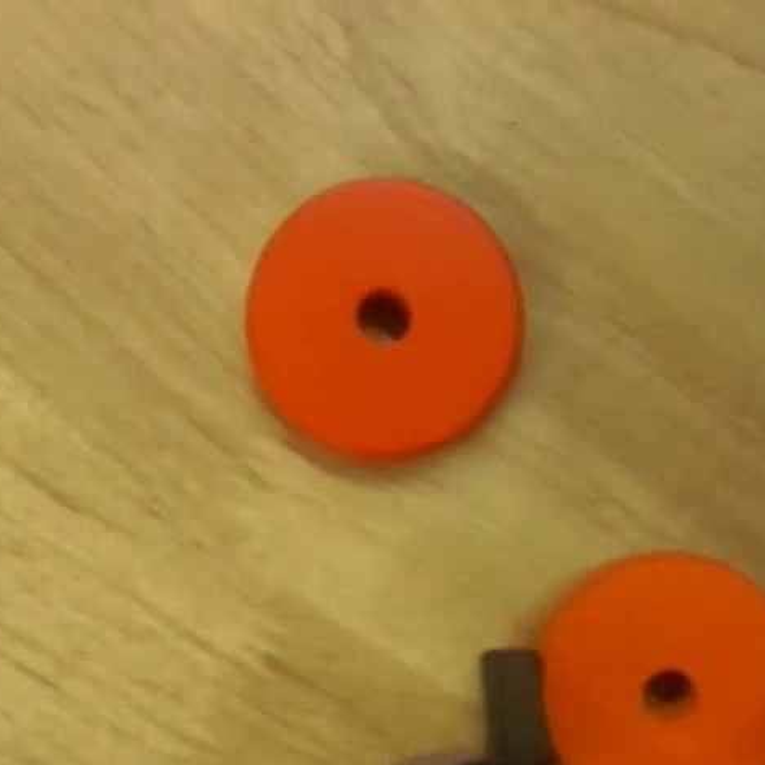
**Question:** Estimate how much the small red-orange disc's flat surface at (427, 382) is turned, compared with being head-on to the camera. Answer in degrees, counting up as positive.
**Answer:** 3

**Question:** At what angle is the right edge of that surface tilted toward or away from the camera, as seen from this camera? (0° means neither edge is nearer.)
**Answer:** Toward the camera by 1°

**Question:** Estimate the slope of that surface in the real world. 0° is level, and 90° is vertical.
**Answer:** 2°

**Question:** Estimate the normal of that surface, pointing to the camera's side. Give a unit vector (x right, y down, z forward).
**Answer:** x=-0.05, y=-0.05, z=-1.00

